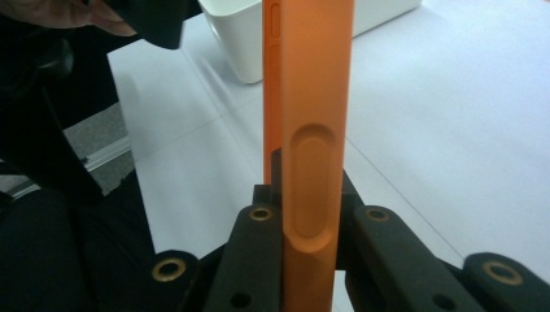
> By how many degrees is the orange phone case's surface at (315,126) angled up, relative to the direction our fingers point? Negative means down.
-3
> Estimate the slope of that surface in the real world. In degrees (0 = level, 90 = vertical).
56°.
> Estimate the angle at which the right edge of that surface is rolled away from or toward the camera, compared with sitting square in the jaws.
Toward by 4°.
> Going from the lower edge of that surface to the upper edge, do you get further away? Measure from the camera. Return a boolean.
False
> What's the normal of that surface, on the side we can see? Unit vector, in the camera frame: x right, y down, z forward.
[-0.07, 0.35, -0.93]
